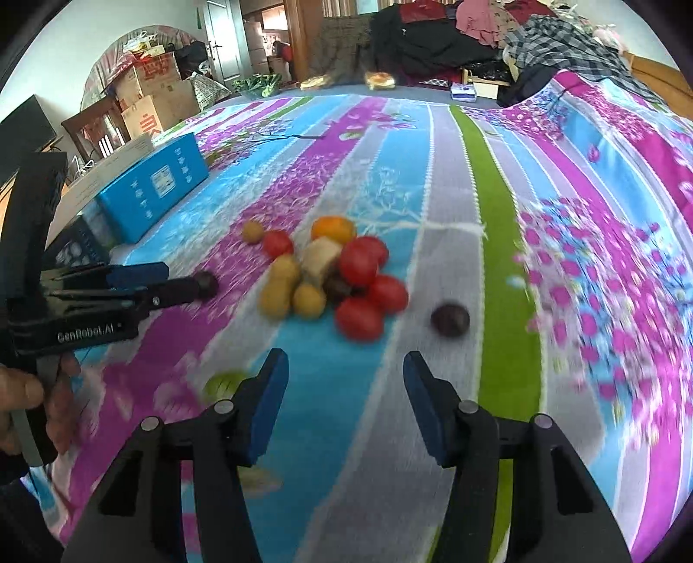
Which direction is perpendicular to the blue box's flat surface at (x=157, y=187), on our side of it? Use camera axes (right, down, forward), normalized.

(0.96, 0.11, -0.27)

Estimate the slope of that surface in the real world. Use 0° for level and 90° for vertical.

87 deg

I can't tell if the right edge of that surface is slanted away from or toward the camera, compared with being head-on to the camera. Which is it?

Away

